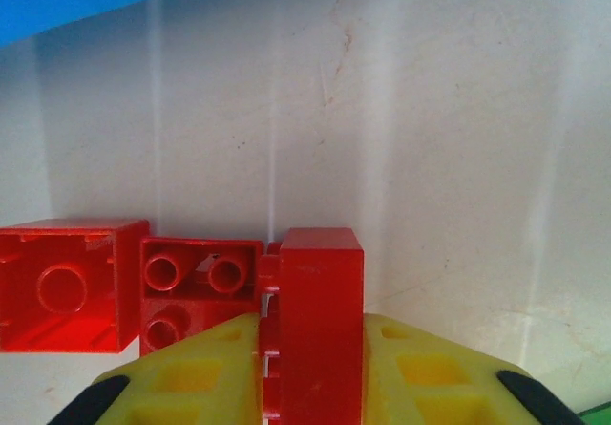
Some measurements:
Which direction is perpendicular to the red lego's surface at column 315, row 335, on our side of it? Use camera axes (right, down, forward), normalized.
x=-0.04, y=0.09, z=-1.00
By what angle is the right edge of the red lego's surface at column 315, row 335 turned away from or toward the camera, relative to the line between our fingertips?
Toward the camera by 1 degree
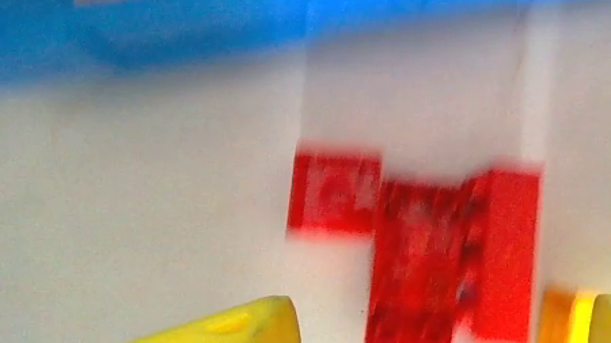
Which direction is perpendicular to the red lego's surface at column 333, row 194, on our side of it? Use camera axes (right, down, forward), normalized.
x=-0.08, y=-0.11, z=-0.99
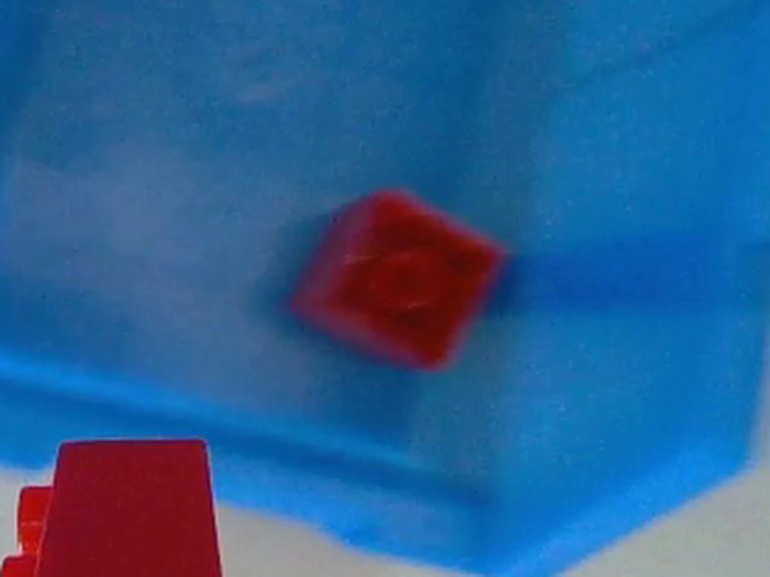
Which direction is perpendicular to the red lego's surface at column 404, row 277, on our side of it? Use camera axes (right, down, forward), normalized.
x=0.19, y=-0.06, z=-0.98
